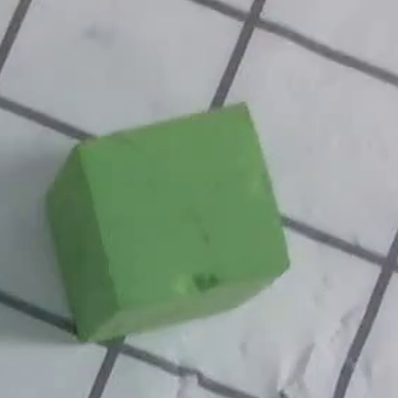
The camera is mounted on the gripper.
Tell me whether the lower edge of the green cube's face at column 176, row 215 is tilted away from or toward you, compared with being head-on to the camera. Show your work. Normal (right, down, forward): x=0.28, y=-0.31, z=-0.91
Result: Toward me
